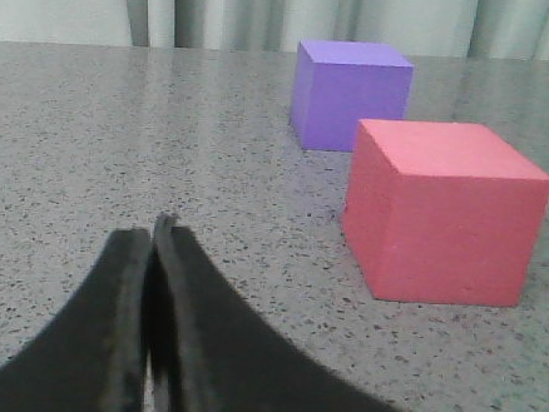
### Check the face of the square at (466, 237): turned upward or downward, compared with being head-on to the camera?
down

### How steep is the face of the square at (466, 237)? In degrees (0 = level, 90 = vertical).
89 degrees

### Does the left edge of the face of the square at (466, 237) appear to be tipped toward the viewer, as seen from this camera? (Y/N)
Y

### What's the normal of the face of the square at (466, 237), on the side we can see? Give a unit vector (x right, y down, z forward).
(0.13, 0.47, -0.87)

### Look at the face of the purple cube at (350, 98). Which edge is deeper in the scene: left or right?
the right edge

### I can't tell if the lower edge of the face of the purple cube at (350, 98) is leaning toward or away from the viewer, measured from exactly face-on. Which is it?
away

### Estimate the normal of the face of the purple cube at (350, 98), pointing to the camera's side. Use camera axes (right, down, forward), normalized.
(0.08, 0.47, -0.88)

